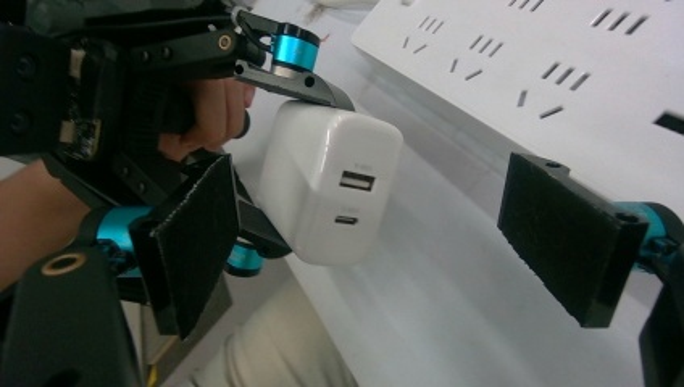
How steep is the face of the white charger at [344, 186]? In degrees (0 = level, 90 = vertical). 70 degrees
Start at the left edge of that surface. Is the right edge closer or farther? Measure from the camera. farther
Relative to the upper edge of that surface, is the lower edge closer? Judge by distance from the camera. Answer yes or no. no
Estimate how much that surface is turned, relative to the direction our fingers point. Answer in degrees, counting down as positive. 0
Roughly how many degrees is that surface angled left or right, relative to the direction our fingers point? right by 15 degrees
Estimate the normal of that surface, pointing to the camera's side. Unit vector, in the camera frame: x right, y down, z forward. x=0.26, y=0.30, z=-0.92
